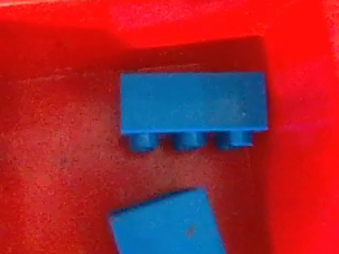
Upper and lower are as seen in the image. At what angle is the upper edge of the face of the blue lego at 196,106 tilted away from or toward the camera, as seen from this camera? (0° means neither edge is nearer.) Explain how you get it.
Normal (right, down, forward): [0.11, -0.10, -0.99]
Result: away from the camera by 8°
